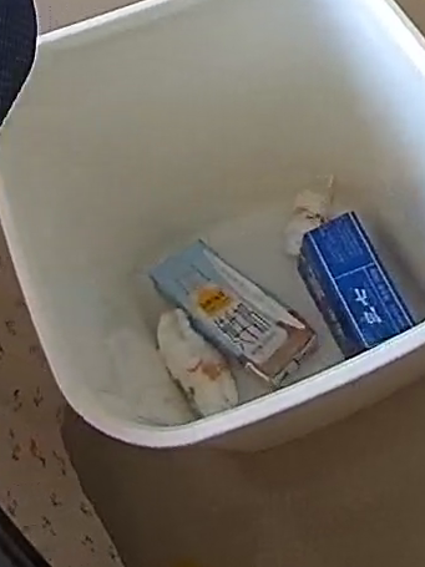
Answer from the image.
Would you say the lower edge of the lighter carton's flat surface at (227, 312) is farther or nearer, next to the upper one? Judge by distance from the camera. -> nearer
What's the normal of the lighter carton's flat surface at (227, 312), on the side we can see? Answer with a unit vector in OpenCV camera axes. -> x=-0.03, y=-0.39, z=-0.92
